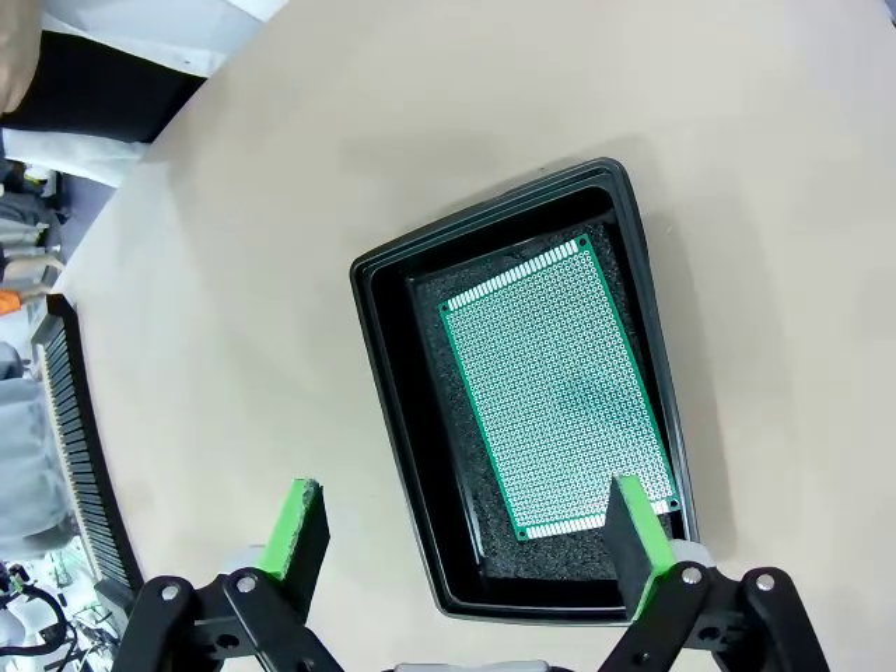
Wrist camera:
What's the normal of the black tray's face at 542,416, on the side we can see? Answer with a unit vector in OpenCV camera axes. [-0.53, 0.12, -0.84]
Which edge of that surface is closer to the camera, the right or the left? The right edge.
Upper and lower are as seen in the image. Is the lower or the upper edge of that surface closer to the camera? The upper edge.
